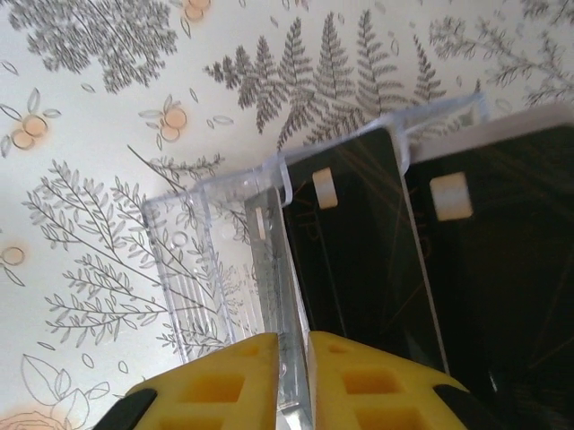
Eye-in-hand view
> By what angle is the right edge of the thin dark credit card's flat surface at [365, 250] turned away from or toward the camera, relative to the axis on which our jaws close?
Toward by 46 degrees.
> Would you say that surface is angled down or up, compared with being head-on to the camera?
Down.
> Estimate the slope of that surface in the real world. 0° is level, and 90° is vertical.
57 degrees.
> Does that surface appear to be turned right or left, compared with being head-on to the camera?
Left.
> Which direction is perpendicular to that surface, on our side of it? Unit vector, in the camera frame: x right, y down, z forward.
[-0.73, 0.15, -0.67]
